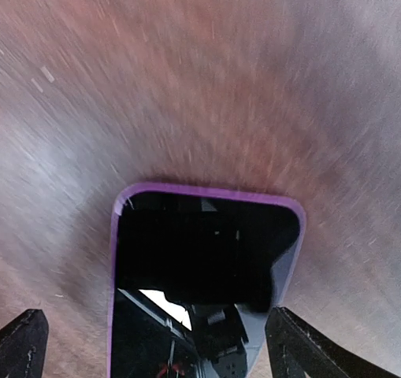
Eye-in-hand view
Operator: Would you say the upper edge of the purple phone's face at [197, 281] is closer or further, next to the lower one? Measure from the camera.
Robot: closer
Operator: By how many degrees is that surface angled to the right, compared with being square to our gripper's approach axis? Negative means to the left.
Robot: -3
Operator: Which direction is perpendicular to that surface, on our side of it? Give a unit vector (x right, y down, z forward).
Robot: x=0.12, y=0.23, z=-0.97
